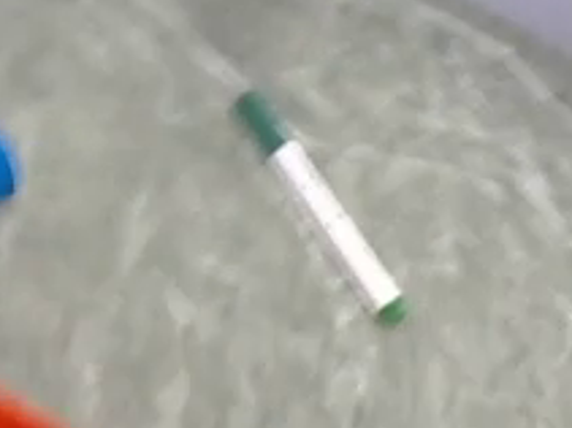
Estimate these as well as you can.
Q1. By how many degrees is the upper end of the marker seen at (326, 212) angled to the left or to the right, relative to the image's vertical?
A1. 35 degrees to the left

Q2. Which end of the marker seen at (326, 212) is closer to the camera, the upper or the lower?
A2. The lower end

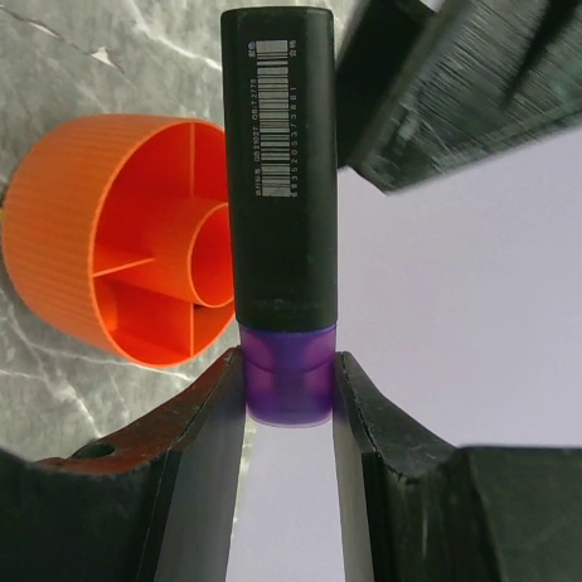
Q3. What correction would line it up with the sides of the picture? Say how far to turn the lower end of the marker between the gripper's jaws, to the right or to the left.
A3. Turn it 2 degrees to the left

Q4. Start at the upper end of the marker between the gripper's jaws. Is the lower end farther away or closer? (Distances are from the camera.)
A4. Farther away

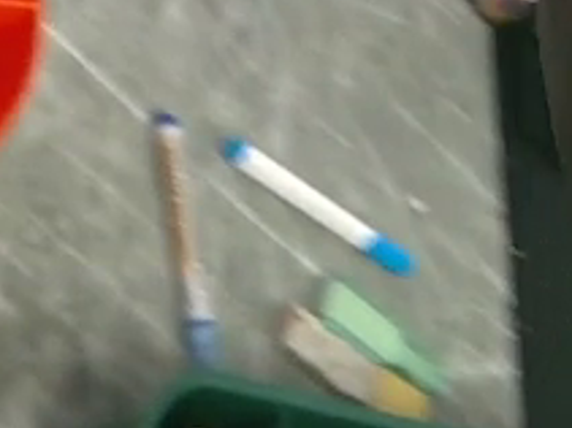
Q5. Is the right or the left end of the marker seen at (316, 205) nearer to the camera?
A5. The left end

